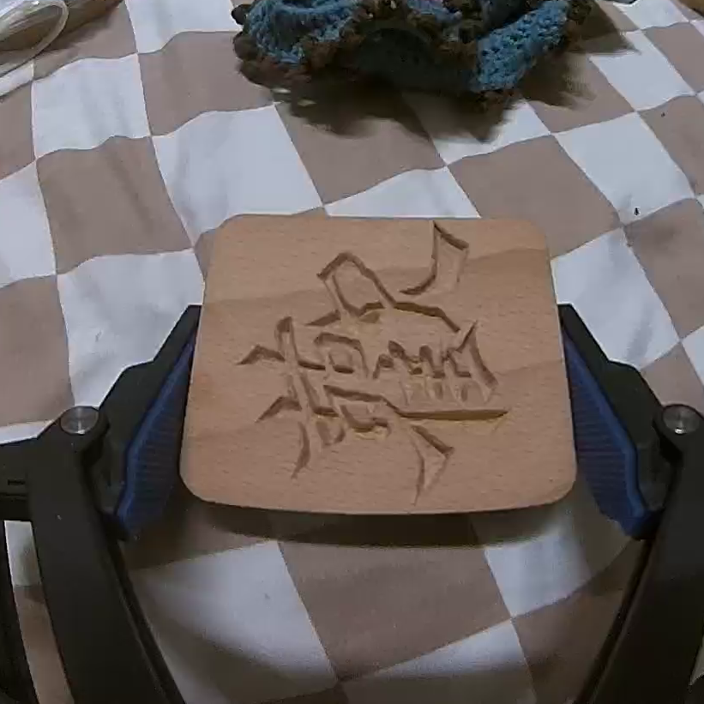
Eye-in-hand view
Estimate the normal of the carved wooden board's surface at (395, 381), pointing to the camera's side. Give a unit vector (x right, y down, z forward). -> (-0.04, -0.33, -0.94)
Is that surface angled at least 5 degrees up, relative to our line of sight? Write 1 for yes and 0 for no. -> 1
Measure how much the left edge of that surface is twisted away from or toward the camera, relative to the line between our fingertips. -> away by 1 degree
